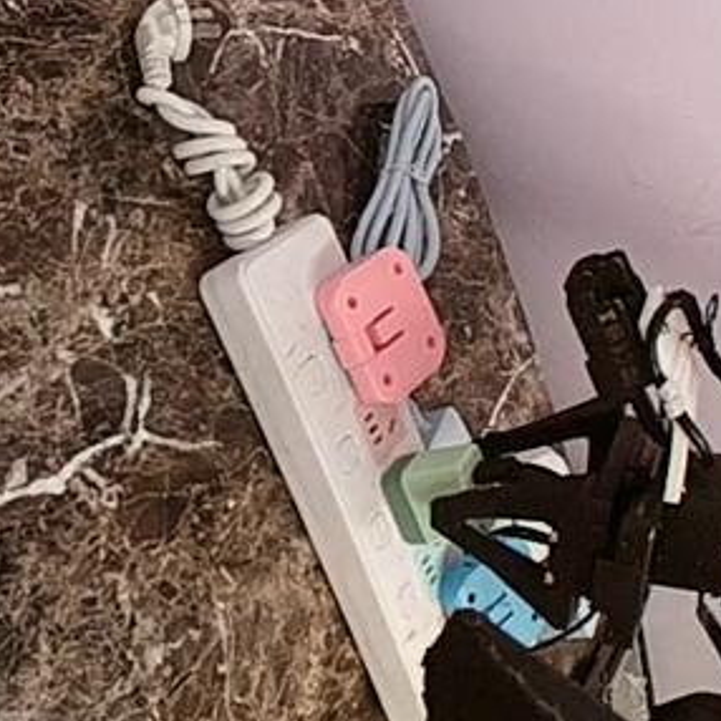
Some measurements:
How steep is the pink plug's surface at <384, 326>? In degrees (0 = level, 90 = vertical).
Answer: 14°
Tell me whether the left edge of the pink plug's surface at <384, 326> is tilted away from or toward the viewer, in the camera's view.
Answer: toward
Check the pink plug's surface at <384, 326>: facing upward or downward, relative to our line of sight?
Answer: up
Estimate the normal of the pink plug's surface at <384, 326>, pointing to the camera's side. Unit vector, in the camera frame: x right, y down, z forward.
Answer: (0.67, -0.07, -0.74)
